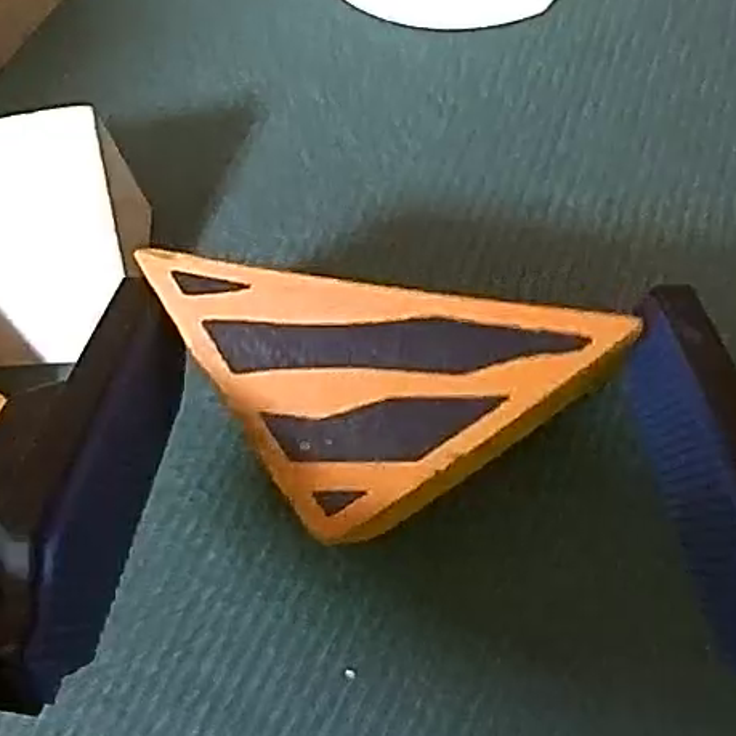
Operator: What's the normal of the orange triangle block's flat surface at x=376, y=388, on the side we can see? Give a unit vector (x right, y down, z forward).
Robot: (-0.12, -0.21, -0.97)
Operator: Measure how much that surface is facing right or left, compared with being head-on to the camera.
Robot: 6 degrees left
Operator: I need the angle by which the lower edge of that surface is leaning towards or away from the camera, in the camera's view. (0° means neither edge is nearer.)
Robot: 11 degrees towards
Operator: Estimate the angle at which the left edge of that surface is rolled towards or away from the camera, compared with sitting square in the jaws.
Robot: 5 degrees away
